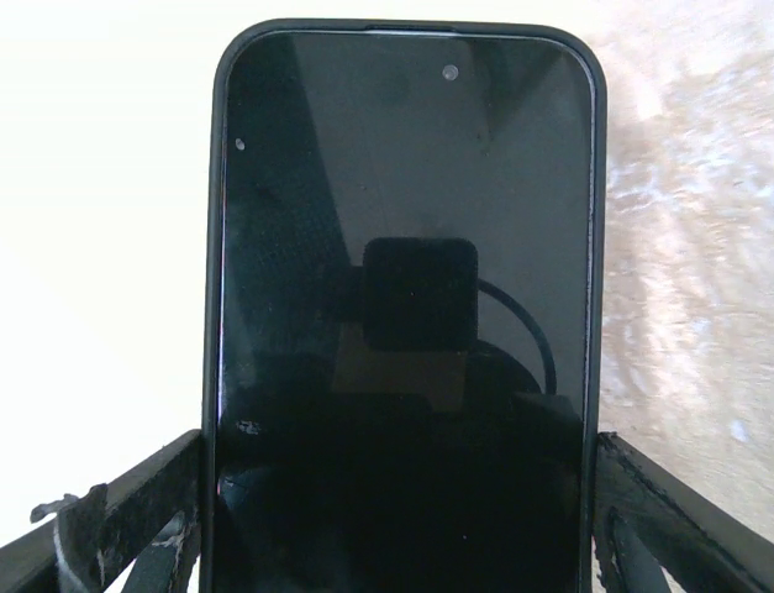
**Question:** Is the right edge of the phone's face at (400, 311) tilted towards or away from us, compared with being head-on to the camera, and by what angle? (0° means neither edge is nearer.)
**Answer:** 1 deg away

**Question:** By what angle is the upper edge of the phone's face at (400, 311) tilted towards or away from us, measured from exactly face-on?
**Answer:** 4 deg towards

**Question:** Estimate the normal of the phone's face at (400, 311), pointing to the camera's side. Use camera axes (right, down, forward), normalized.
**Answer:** [0.00, 0.03, -1.00]

